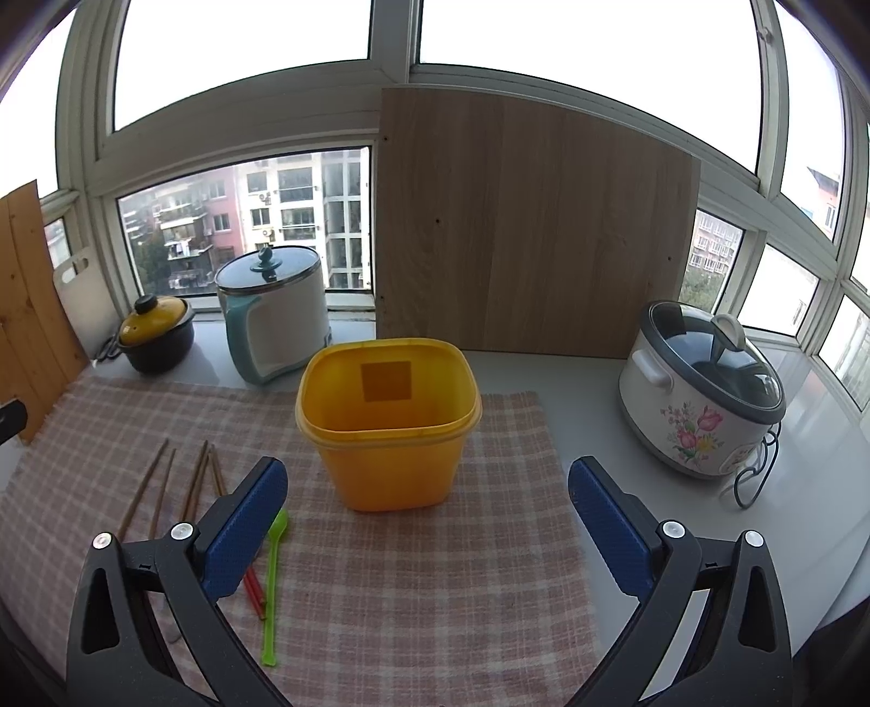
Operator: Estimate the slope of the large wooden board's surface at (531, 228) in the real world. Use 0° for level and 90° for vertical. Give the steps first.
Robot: Normal (right, down, forward): [0.01, 0.47, -0.88]
Up: [0.06, -0.80, -0.59]
Result: 81°
